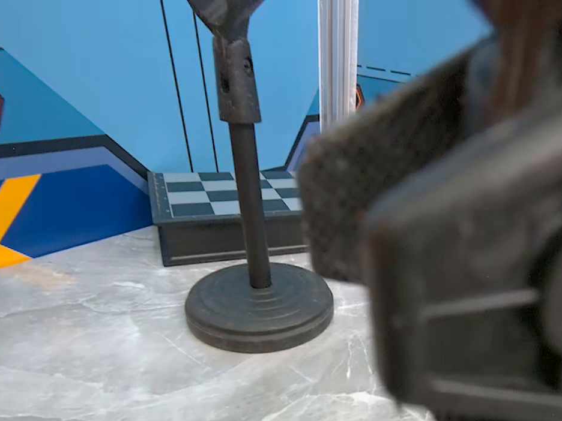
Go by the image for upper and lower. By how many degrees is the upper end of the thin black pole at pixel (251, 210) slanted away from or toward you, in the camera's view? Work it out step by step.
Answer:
Ends: upper (240, 122); lower (260, 288)
Axis, lower to upper (right, down, forward): x=-0.04, y=-0.96, z=-0.28
Result: 17 degrees toward me.
